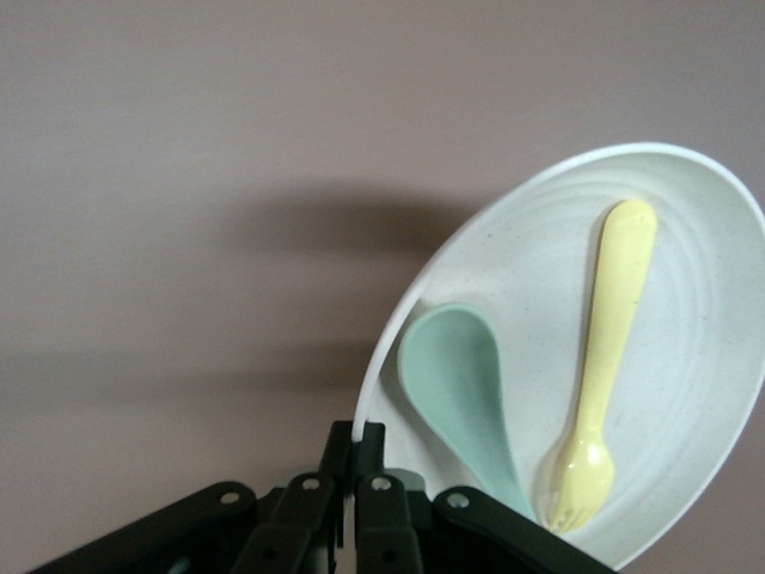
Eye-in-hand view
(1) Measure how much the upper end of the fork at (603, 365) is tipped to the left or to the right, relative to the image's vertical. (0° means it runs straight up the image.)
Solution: 11° right
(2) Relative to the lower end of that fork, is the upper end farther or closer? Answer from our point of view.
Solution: closer
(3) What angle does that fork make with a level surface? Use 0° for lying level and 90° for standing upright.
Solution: 6°
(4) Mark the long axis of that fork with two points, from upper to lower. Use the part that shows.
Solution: (633, 198) and (570, 537)
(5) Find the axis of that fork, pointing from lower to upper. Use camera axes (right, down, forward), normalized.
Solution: x=0.03, y=-0.96, z=-0.28
